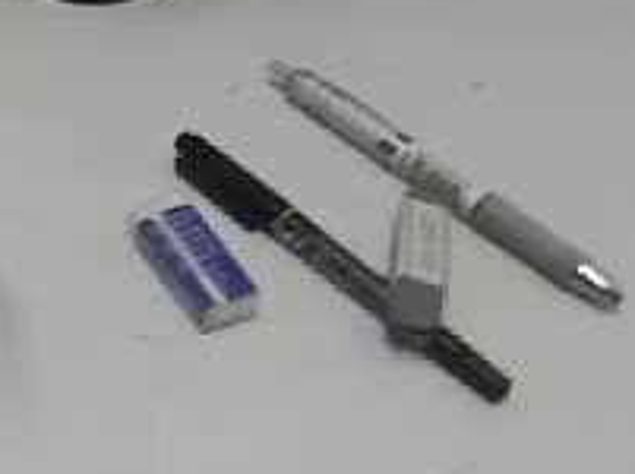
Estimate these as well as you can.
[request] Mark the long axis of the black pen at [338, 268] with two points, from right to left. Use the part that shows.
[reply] [506, 396] and [175, 141]
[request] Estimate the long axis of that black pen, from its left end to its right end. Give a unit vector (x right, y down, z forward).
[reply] (0.73, 0.56, -0.39)
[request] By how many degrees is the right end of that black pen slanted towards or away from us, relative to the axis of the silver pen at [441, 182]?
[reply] Towards by 1 deg
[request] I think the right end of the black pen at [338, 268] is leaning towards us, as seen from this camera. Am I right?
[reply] Yes
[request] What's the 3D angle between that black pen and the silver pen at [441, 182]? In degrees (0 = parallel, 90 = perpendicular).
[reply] 1 deg
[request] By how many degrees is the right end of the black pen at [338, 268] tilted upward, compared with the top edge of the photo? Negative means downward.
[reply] -38
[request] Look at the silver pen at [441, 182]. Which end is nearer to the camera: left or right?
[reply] Right
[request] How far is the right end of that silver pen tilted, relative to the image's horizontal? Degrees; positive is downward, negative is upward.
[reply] 34
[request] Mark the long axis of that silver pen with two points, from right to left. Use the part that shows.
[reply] [620, 302] and [269, 65]
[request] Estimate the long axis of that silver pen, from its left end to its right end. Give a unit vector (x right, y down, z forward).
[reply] (0.74, 0.55, -0.38)
